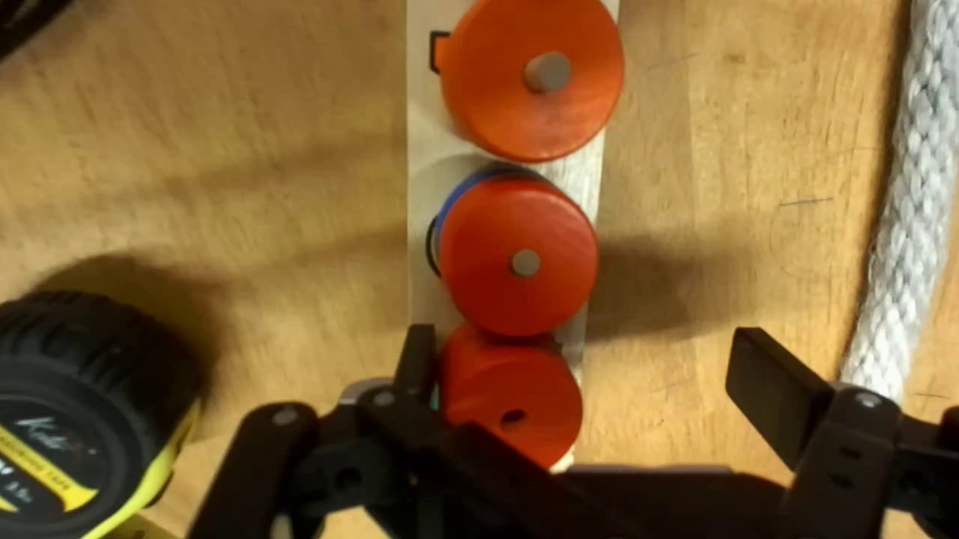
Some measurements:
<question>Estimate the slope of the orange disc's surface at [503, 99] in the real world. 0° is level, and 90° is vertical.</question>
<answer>4°</answer>
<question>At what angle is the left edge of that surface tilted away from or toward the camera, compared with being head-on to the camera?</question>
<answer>Toward by 6°</answer>
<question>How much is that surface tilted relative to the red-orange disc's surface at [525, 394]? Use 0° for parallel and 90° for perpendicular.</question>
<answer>4°</answer>
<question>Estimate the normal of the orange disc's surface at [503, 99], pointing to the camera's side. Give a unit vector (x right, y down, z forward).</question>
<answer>x=0.07, y=0.34, z=-0.94</answer>
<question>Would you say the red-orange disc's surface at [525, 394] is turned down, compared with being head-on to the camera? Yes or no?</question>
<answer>Yes</answer>
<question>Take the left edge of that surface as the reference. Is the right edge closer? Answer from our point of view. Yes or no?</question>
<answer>No</answer>
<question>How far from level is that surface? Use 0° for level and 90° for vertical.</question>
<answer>1°</answer>
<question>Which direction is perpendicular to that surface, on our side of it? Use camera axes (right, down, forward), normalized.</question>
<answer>x=0.13, y=0.31, z=-0.94</answer>
